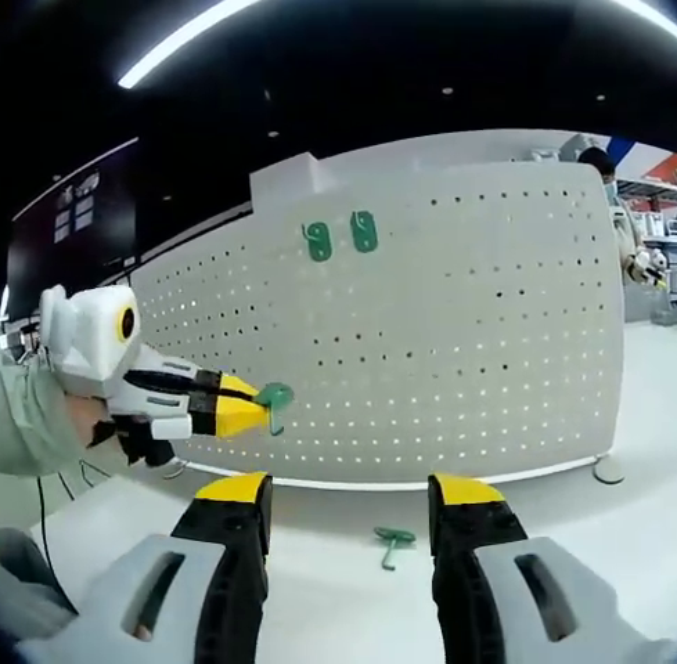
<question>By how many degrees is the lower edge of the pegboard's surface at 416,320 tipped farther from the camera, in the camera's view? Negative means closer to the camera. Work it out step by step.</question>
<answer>Normal (right, down, forward): (-0.30, 0.16, -0.94)
Result: 7</answer>
